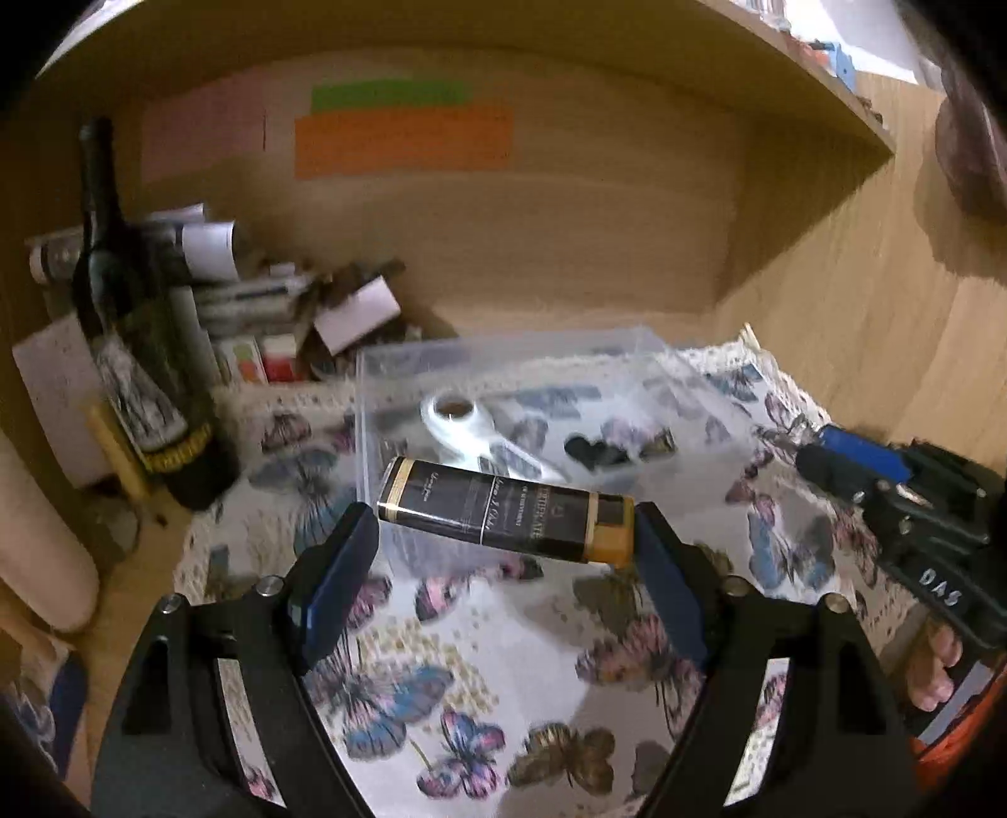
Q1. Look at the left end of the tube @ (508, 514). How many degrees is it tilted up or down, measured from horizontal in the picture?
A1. 12° up.

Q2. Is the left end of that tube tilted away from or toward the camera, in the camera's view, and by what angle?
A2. 4° away.

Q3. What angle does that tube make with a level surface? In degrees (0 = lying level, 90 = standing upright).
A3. 1°.

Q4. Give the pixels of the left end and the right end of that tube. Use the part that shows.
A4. (381, 483) and (636, 537)

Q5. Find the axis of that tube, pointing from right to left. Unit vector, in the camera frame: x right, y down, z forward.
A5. x=-0.97, y=-0.18, z=0.14

